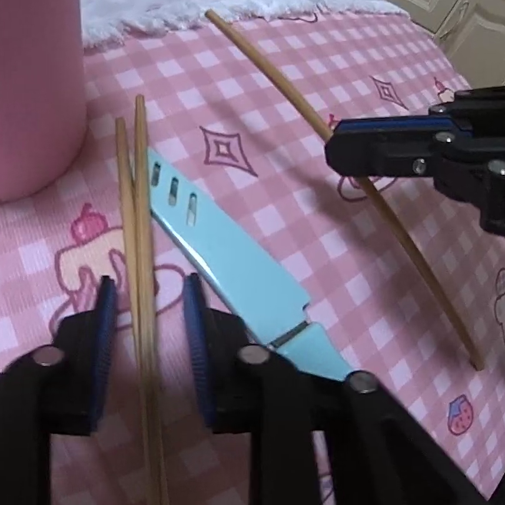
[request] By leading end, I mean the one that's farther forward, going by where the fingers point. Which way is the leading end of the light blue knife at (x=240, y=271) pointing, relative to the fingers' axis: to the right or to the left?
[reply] left
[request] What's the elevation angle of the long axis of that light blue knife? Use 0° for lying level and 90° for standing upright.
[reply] 2°
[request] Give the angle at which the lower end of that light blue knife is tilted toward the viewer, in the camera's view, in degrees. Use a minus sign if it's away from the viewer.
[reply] 1
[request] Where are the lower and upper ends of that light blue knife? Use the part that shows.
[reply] (x=338, y=383) and (x=140, y=158)
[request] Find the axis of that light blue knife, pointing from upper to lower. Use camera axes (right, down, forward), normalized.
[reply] x=0.67, y=0.74, z=-0.03
